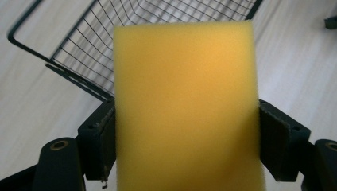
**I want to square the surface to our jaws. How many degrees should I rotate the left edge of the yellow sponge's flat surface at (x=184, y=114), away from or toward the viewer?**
turn it 1° away from the viewer

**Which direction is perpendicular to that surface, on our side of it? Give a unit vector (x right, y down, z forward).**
[0.02, -0.01, -1.00]

